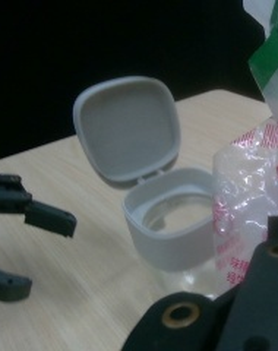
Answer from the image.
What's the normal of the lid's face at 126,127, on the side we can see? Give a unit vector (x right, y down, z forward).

(0.49, 0.35, -0.79)

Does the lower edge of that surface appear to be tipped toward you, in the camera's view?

no

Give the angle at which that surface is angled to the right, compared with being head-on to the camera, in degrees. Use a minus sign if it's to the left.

28

